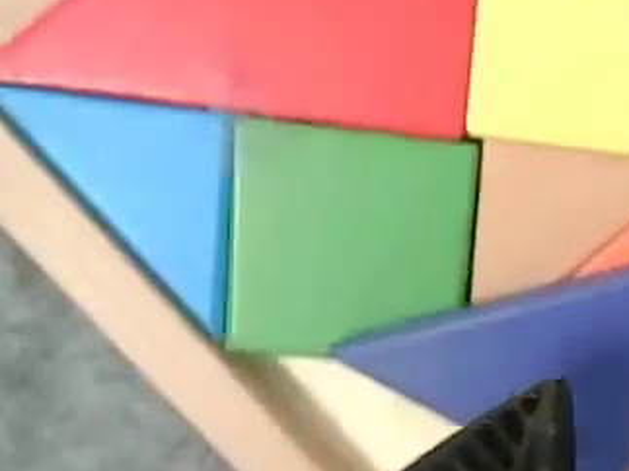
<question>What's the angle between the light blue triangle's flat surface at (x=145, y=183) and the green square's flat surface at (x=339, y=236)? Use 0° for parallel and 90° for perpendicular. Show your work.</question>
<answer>Normal (right, down, forward): x=-0.24, y=0.17, z=-0.96
Other normal: x=-0.24, y=0.15, z=-0.96
Result: 1°</answer>
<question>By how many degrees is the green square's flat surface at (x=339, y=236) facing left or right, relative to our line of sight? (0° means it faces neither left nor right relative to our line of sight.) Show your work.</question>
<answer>Normal (right, down, forward): x=-0.24, y=0.15, z=-0.96
Result: left by 12°</answer>
